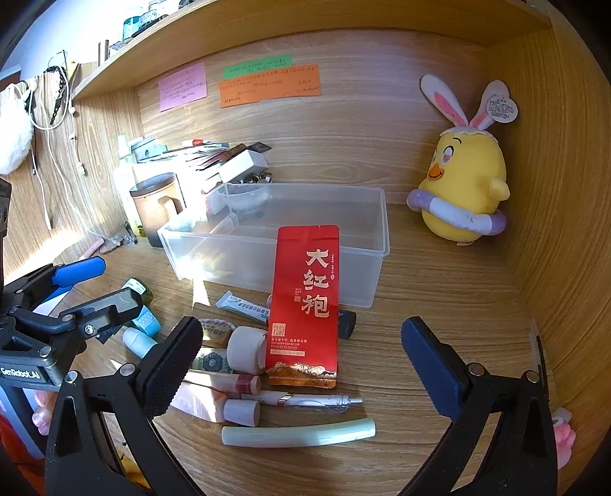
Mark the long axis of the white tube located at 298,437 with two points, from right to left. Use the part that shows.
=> 375,426 and 221,435
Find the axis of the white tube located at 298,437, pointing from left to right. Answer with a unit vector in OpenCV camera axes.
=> (0.99, -0.09, 0.04)
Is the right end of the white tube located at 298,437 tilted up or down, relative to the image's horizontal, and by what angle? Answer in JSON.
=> {"direction": "up", "degrees": 4}
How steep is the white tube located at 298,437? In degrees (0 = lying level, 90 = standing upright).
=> 0°
